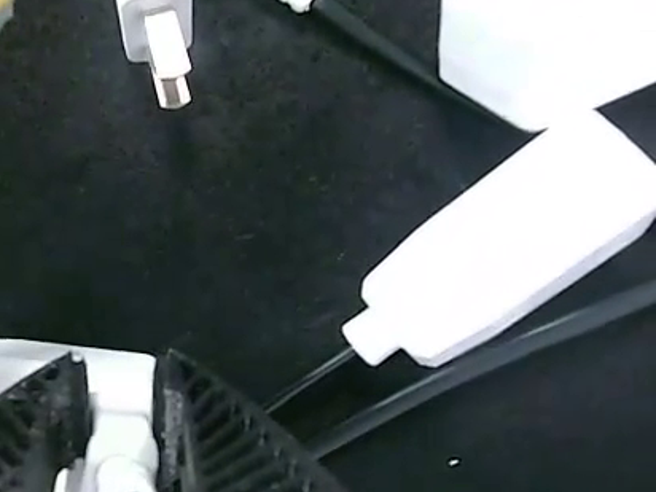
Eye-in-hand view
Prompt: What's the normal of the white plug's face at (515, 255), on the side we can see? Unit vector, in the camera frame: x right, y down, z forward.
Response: [-0.10, -0.09, -0.99]

